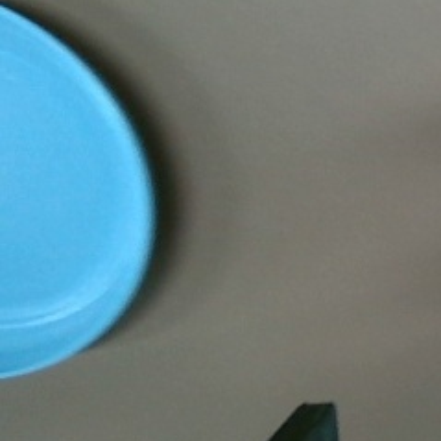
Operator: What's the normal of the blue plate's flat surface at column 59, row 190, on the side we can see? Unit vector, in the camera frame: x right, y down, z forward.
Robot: x=-0.45, y=0.30, z=-0.84
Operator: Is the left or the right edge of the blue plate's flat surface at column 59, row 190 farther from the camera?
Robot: the left edge
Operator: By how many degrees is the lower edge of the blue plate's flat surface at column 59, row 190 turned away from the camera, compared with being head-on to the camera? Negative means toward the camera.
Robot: 19
